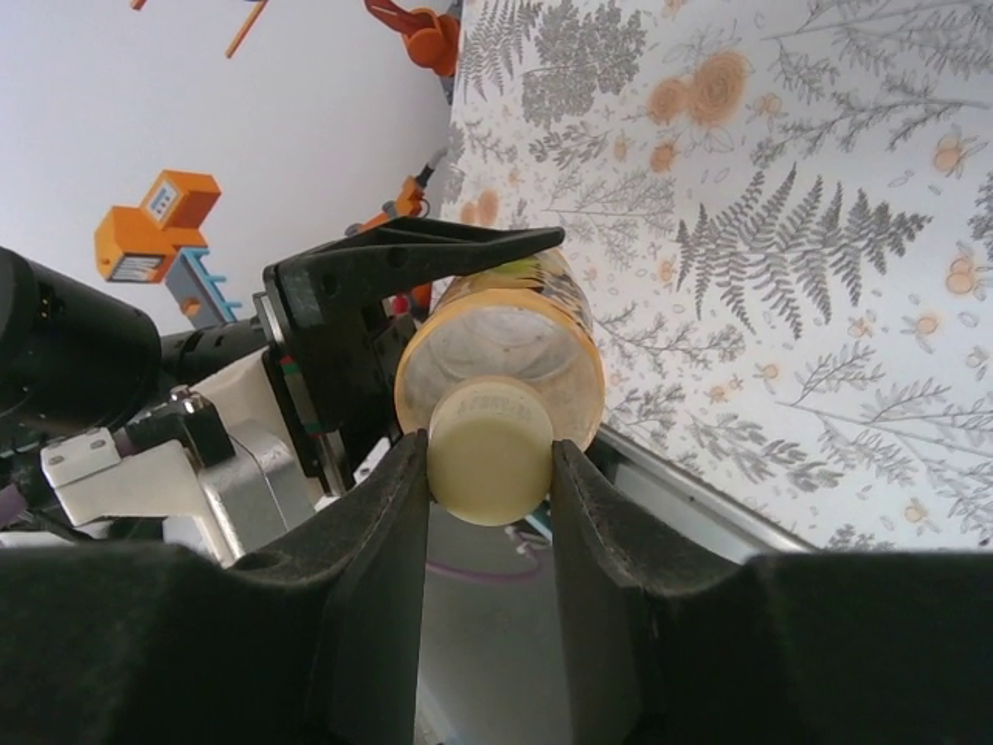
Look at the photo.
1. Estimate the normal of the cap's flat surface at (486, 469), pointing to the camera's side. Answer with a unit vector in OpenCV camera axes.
x=-0.03, y=0.24, z=-0.97
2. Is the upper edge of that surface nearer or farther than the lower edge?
nearer
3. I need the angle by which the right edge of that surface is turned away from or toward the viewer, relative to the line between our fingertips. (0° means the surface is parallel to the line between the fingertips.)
1° toward
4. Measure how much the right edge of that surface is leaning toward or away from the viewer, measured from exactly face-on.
3° toward
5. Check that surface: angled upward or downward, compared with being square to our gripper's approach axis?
up
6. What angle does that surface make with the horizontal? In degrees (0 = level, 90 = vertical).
56°
